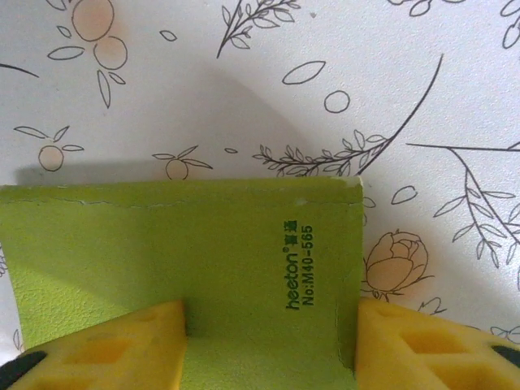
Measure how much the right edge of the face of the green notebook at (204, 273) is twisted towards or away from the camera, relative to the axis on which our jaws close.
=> 8° towards the camera
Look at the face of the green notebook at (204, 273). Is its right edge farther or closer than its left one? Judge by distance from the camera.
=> closer
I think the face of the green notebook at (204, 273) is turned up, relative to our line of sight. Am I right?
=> no
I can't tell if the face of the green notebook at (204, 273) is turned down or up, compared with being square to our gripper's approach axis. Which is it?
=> up
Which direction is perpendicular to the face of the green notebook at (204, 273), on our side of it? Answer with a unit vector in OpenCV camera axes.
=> x=-0.14, y=0.21, z=-0.97
